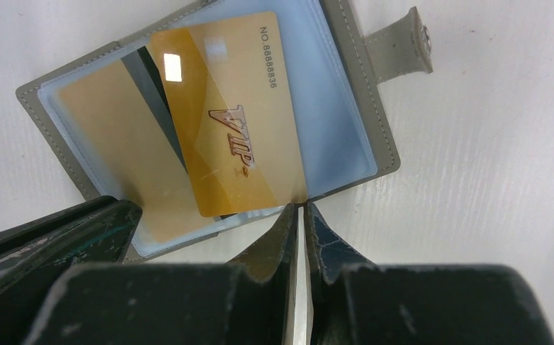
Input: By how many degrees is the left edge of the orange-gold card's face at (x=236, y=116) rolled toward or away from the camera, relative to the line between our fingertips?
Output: toward by 2°
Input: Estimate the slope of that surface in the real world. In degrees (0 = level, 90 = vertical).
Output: 5°
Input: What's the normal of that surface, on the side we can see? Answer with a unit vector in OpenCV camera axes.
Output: [-0.04, 0.27, -0.96]
